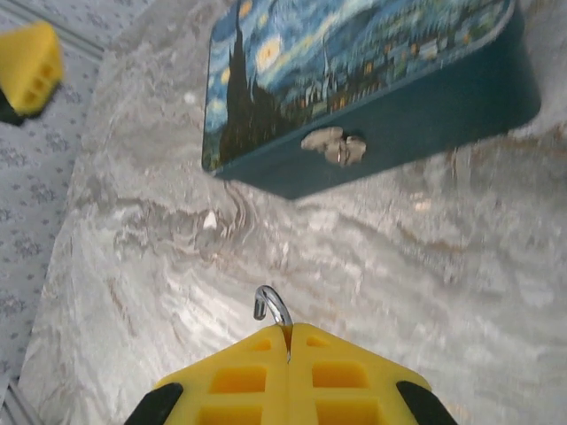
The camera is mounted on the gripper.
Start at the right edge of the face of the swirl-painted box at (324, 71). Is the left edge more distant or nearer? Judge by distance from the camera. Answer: More distant
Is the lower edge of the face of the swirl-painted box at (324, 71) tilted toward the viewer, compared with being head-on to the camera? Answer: Yes
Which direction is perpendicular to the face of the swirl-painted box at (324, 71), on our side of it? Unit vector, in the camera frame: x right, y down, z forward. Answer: [-0.67, -0.22, -0.71]
